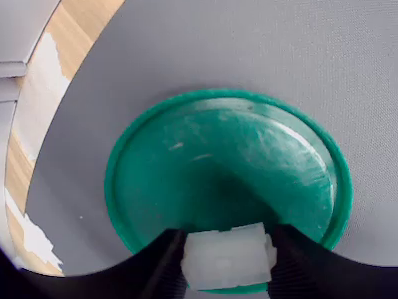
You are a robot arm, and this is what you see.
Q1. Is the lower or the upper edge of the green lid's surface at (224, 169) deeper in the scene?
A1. the lower edge

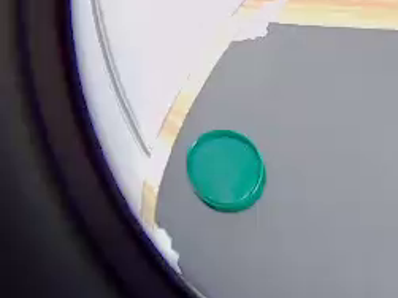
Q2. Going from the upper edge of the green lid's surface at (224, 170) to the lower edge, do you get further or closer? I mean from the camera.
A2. closer

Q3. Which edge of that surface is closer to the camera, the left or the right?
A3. the right edge

